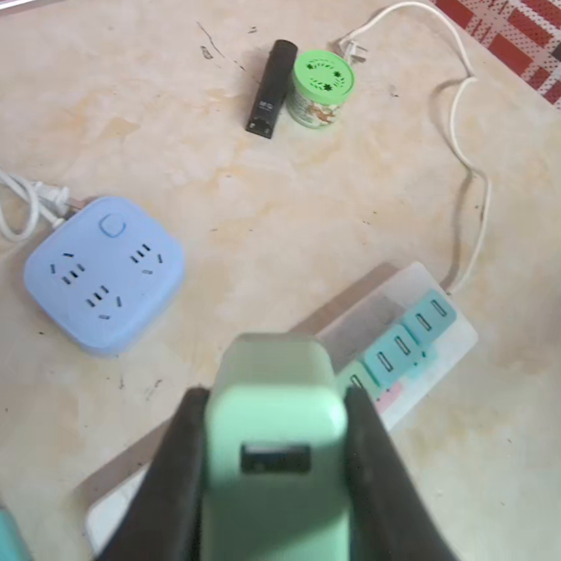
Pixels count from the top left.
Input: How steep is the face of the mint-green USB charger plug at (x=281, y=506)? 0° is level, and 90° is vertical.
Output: 33°
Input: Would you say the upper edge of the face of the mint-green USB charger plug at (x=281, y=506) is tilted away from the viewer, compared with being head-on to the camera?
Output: No
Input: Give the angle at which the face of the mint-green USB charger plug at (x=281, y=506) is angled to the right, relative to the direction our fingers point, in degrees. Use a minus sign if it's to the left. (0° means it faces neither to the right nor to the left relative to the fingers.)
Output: 0
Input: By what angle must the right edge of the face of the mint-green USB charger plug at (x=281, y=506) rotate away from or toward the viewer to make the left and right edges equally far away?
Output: Turn it 2° toward the viewer
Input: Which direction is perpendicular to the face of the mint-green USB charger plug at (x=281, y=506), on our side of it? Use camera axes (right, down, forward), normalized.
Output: (0.03, 0.16, -0.99)
